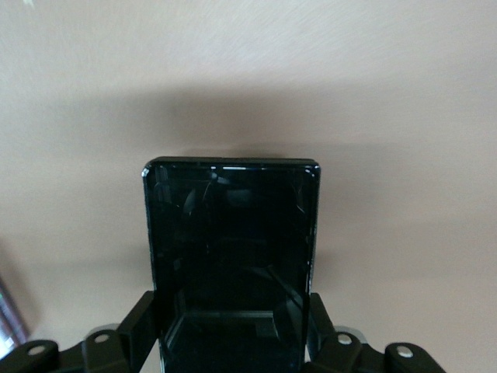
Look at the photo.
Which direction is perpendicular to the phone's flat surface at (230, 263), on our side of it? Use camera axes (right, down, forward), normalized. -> (-0.03, 0.25, -0.97)
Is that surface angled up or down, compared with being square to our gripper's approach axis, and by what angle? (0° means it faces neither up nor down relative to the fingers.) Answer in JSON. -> {"direction": "down", "degrees": 10}
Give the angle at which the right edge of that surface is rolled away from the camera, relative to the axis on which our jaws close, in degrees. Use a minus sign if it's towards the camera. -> -2
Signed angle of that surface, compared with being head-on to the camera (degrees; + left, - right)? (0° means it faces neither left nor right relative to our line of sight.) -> 6
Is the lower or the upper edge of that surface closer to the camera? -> upper
